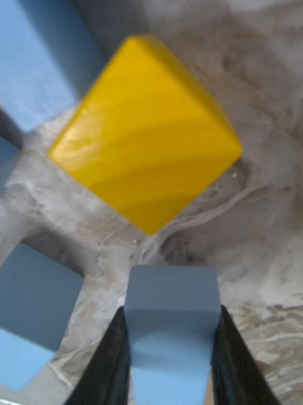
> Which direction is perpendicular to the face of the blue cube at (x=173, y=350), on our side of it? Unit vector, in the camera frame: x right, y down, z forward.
x=-0.11, y=0.57, z=-0.81
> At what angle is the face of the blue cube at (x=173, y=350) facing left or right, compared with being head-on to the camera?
4° left
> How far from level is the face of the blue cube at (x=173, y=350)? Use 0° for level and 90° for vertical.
1°
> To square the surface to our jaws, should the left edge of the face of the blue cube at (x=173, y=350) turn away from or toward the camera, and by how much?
turn it 2° toward the camera
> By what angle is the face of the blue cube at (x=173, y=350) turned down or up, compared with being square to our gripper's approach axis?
2° down
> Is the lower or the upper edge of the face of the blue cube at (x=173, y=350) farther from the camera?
the lower edge
